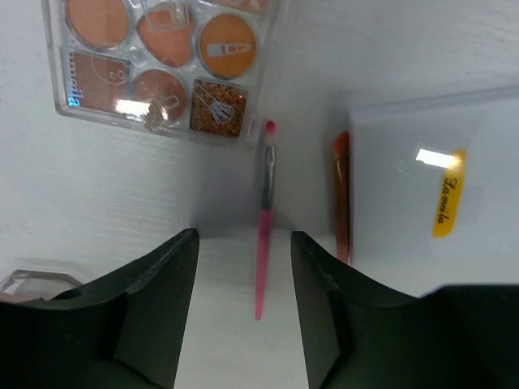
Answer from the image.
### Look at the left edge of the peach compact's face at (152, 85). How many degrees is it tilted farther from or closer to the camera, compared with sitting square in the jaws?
0 degrees

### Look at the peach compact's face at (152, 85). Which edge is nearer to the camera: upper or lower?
upper

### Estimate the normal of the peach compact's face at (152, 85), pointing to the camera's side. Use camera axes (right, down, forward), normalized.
(0.00, 0.58, -0.82)

